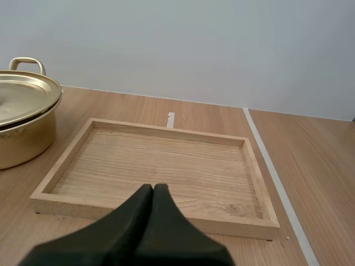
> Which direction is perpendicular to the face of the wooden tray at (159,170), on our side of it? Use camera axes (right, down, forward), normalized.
(0.11, -0.81, -0.58)
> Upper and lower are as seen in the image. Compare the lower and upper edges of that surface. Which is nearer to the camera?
lower
